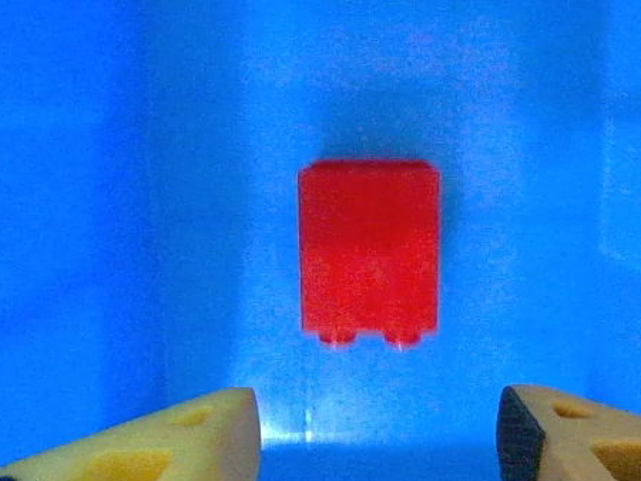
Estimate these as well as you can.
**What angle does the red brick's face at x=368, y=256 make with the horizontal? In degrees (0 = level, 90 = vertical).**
4 degrees

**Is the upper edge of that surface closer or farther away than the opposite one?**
closer

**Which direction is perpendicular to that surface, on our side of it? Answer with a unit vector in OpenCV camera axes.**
x=-0.12, y=0.19, z=-0.97

